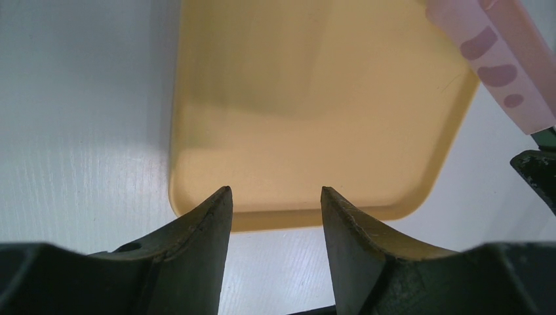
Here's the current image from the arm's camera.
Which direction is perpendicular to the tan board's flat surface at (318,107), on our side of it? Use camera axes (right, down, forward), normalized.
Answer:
x=0.35, y=0.41, z=-0.84
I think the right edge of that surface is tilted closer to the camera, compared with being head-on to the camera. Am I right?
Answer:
no
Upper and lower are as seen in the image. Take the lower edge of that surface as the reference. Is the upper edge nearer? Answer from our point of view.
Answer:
yes
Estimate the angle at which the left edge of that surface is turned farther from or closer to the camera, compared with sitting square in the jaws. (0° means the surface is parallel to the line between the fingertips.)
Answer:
closer by 21 degrees
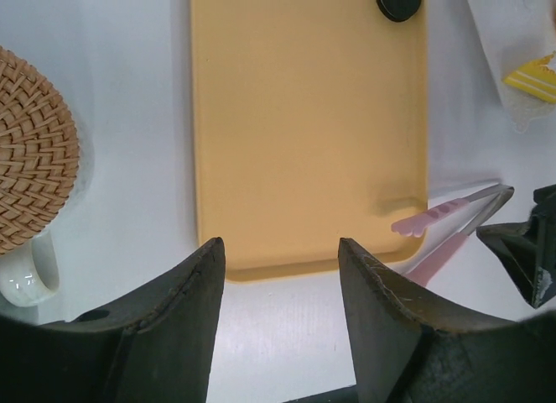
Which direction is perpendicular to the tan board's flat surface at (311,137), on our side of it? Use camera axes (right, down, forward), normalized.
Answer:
x=0.37, y=0.04, z=-0.93
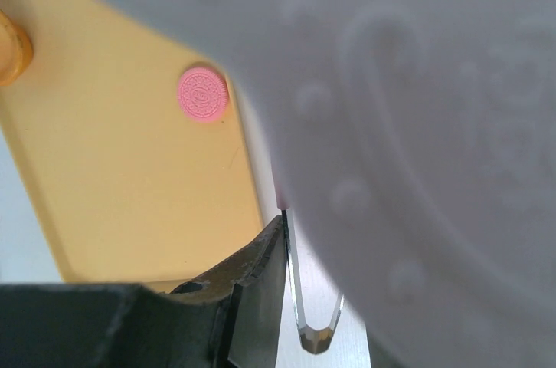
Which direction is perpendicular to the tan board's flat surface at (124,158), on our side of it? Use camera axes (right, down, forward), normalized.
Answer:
x=-0.25, y=0.27, z=-0.93
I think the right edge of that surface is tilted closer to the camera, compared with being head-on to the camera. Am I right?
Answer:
yes
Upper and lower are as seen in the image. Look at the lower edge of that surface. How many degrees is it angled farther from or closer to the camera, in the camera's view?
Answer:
farther by 15 degrees
